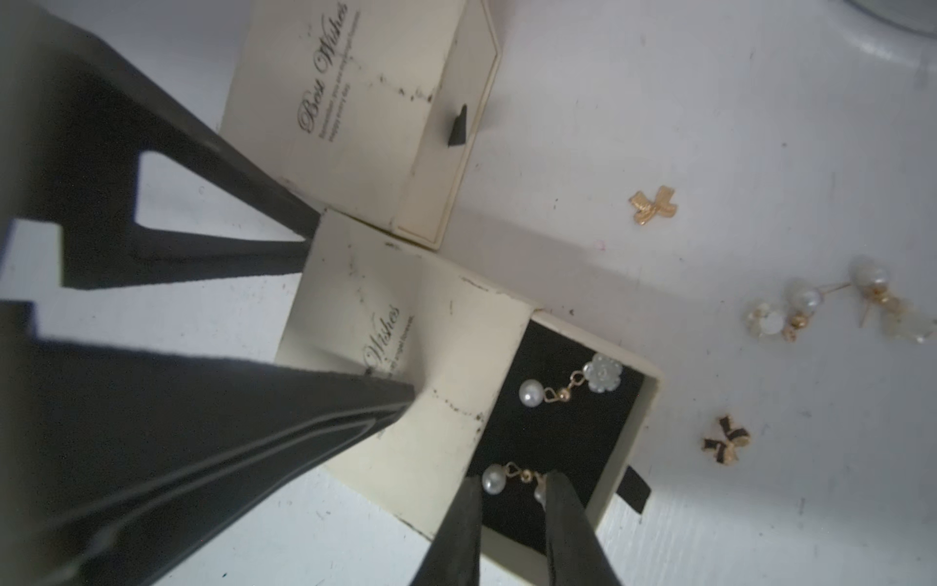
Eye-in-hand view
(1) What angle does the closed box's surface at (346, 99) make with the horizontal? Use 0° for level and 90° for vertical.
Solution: 1 deg.
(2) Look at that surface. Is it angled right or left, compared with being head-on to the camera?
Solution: Left.
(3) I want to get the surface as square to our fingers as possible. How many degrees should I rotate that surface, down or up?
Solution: Turn it down by 26 deg.
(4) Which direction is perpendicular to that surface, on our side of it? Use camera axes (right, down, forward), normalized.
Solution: (-0.22, -0.01, -0.98)
